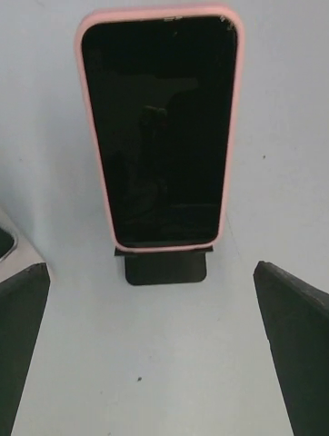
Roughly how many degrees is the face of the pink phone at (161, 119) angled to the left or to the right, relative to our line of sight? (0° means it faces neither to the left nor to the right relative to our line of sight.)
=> 1° right
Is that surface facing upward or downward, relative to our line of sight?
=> down
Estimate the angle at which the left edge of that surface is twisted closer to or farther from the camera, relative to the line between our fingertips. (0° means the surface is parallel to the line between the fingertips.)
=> 0°
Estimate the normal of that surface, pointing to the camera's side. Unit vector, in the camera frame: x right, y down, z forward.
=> (0.03, 0.70, -0.71)
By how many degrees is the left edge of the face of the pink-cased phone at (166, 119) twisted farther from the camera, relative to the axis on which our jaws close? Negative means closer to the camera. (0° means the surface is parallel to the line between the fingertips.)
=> 0
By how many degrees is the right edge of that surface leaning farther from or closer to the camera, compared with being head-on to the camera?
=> 2° farther
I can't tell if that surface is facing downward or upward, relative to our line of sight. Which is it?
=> down
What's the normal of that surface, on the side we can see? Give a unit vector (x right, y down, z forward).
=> (0.02, 0.70, -0.71)
